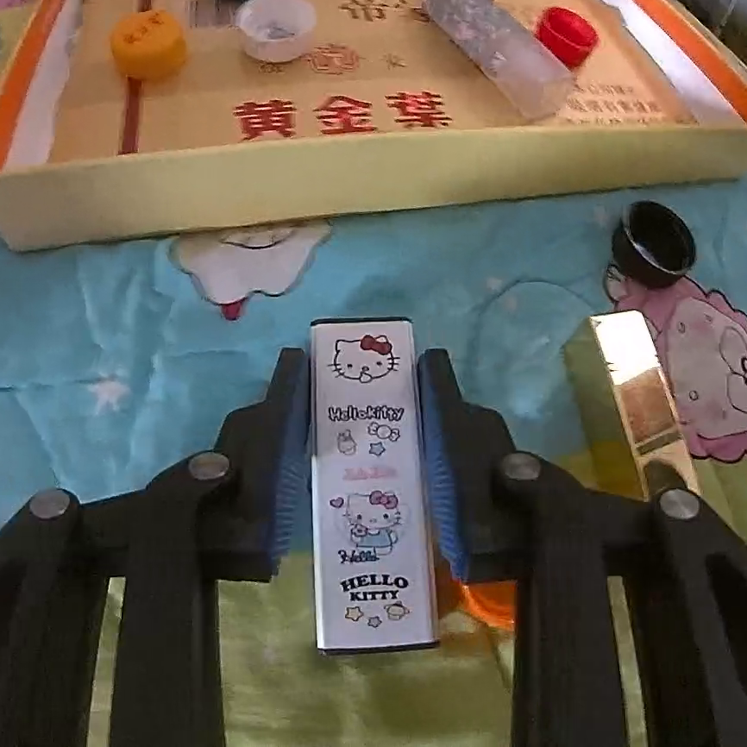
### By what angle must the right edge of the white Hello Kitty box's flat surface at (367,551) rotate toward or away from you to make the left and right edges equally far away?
turn it toward me by 2 degrees

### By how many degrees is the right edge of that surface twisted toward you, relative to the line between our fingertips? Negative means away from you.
-1

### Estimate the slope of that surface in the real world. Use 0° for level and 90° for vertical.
9 degrees

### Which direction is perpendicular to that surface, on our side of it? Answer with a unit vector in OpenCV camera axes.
[0.04, -0.45, -0.89]

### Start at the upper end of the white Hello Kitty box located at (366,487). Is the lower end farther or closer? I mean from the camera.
closer

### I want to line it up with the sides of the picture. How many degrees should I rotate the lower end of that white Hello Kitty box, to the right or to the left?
turn it to the left by 3 degrees

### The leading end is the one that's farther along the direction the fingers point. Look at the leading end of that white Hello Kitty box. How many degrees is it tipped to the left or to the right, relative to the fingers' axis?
to the left by 3 degrees

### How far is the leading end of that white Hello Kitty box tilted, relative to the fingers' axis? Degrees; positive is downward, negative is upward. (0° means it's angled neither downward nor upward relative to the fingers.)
-35

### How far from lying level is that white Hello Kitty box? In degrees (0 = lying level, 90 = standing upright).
3 degrees

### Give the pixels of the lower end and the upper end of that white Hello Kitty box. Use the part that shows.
(374,651) and (359,319)

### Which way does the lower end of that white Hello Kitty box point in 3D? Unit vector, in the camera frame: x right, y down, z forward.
[0.05, 0.92, -0.40]

